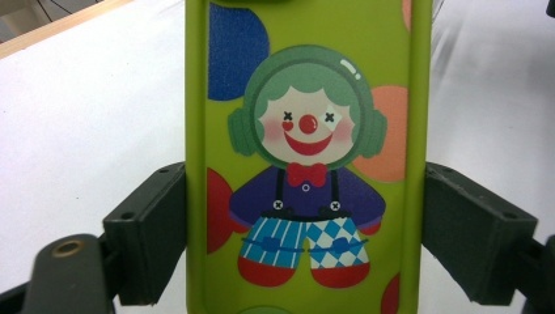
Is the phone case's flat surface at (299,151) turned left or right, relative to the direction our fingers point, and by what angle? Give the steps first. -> Normal (right, down, forward): x=-0.03, y=0.08, z=-1.00
Fingers: x=0.00, y=-0.30, z=0.95
Result: 2° left
